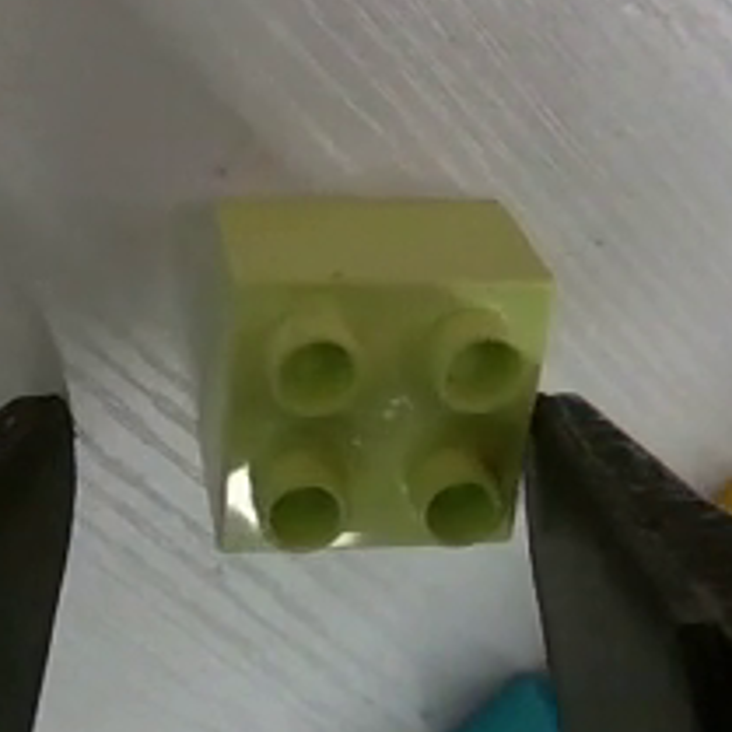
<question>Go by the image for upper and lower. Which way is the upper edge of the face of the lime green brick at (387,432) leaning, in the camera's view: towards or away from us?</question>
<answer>towards</answer>
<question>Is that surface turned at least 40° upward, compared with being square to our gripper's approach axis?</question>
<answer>no</answer>
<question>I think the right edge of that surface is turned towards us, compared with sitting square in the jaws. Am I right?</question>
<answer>no</answer>
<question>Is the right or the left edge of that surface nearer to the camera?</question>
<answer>left</answer>
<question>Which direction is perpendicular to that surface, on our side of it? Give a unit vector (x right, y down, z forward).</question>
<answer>(0.18, 0.48, -0.86)</answer>
